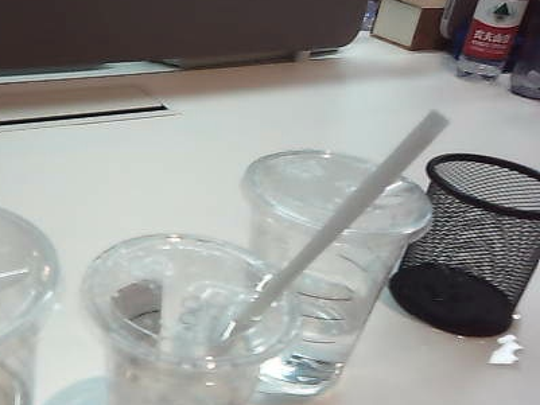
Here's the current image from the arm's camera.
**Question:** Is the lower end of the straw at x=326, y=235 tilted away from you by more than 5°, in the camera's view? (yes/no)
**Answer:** yes

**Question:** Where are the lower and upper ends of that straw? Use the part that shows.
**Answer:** x=223, y=342 and x=442, y=115

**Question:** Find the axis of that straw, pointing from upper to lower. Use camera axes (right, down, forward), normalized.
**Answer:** x=-0.62, y=0.73, z=0.28

